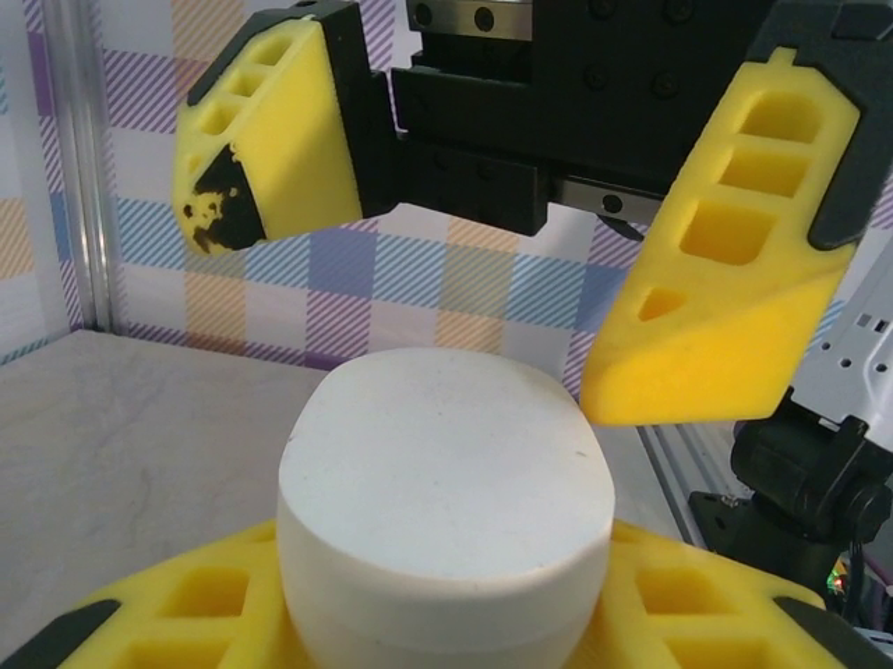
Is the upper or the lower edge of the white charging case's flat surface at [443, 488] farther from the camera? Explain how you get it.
Normal (right, down, forward): x=0.07, y=-0.90, z=-0.43
Result: Upper
